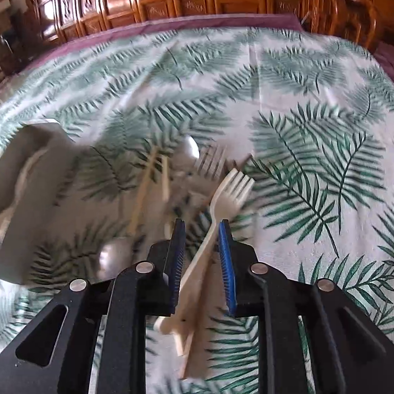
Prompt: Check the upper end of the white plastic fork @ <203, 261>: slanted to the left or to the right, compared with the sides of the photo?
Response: to the right

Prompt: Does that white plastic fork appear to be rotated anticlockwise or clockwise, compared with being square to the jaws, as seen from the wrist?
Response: clockwise

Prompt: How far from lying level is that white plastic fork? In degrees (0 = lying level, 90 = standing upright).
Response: 2°

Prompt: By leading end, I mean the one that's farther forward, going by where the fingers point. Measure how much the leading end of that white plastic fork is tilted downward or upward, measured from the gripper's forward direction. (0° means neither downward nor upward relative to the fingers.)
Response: upward by 46°

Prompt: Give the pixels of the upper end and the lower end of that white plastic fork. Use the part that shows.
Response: <236, 169> and <166, 350>

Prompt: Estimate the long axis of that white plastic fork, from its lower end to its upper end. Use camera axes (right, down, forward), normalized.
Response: x=0.35, y=-0.86, z=0.36

